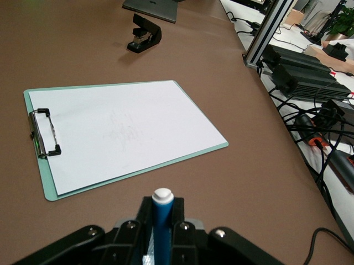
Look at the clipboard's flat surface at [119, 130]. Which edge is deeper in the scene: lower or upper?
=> Upper.
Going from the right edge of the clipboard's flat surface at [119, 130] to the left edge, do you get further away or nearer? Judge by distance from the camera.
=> Nearer.
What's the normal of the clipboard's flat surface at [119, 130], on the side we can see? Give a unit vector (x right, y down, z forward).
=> (0.28, -0.70, -0.65)
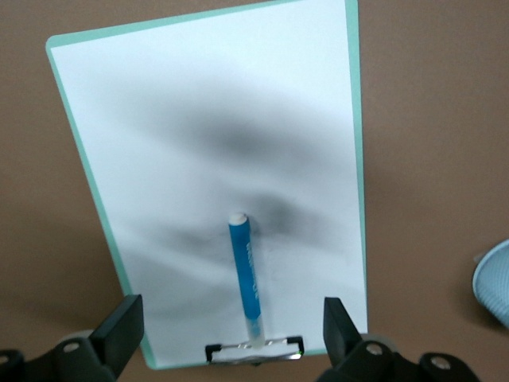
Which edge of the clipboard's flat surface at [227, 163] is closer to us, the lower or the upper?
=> Upper.
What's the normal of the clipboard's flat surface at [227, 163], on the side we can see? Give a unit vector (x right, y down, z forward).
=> (-0.02, 0.30, -0.95)
